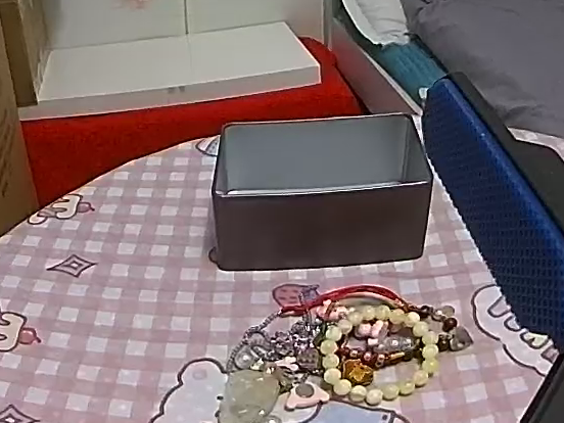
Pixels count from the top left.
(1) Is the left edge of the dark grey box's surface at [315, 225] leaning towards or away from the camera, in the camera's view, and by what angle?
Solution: towards by 4 deg
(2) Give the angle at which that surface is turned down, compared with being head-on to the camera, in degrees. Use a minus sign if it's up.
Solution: 39
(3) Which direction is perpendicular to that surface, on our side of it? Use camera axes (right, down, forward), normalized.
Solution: (0.01, 0.61, -0.79)
